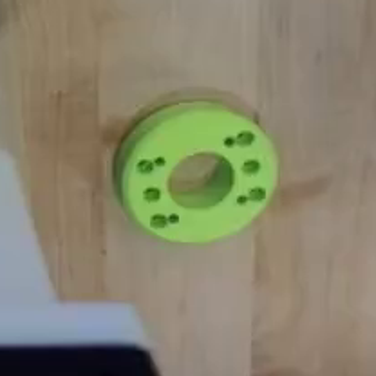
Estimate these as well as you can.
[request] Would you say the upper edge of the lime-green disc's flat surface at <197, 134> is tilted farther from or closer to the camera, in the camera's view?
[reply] Closer
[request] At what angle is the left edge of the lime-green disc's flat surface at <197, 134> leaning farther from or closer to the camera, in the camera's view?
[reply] 26 deg closer
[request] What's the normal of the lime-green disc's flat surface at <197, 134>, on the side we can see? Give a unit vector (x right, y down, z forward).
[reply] (0.38, 0.46, -0.80)
